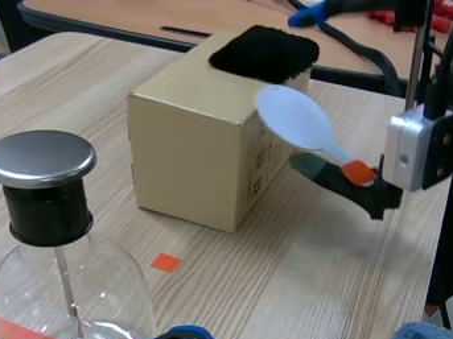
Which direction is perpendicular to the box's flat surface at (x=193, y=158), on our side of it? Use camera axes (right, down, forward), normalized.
(-0.41, 0.41, -0.82)
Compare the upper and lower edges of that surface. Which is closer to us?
upper
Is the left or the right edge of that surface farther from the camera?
left
